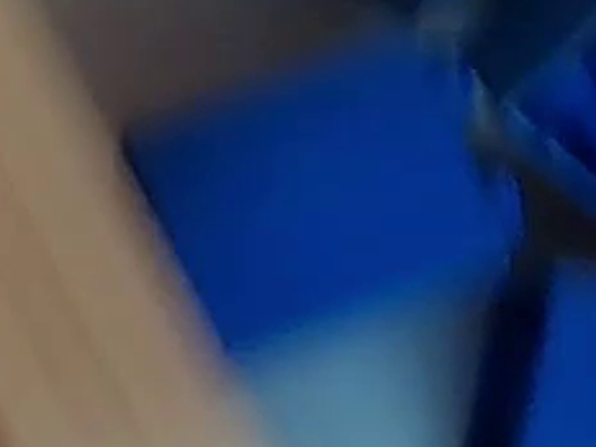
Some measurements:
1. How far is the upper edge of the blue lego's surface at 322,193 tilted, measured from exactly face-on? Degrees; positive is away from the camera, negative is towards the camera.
3
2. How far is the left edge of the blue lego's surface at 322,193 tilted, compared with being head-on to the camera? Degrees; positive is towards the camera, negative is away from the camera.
5
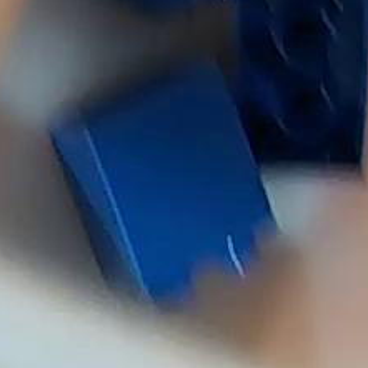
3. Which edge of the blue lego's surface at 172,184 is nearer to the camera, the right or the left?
Left.
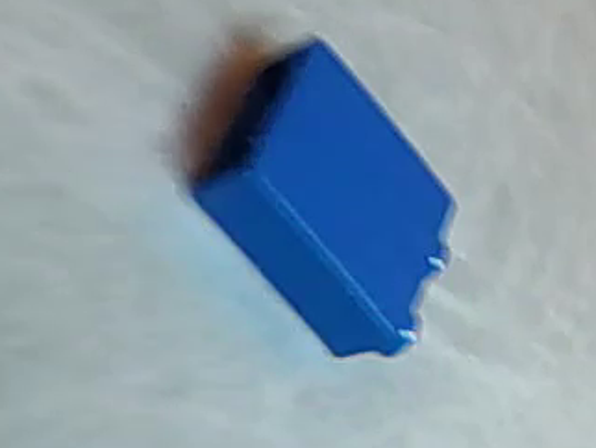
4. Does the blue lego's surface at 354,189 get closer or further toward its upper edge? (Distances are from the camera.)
Further.
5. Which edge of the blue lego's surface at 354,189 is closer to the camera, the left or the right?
Left.
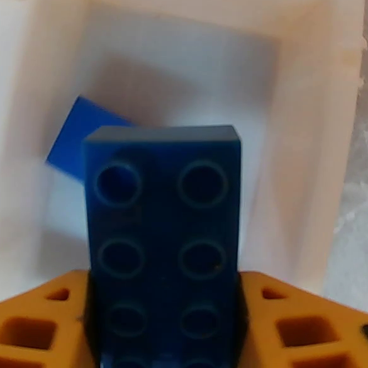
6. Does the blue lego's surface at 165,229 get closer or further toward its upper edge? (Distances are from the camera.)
Closer.
